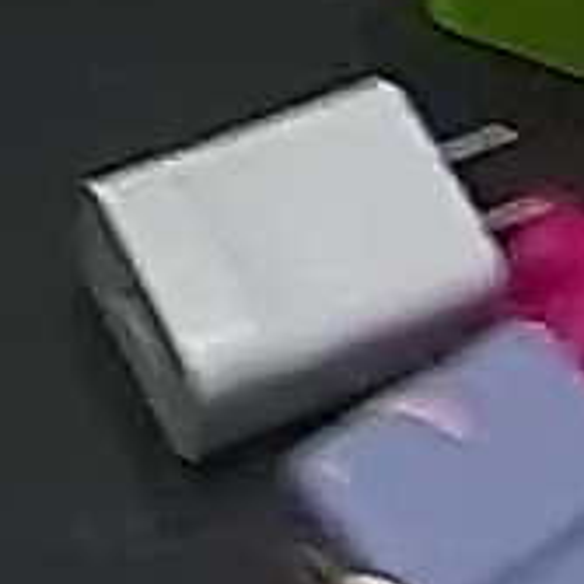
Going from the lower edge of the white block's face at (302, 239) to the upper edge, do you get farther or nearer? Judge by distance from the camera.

farther

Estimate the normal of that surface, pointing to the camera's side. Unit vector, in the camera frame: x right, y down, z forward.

x=0.11, y=-0.55, z=-0.83

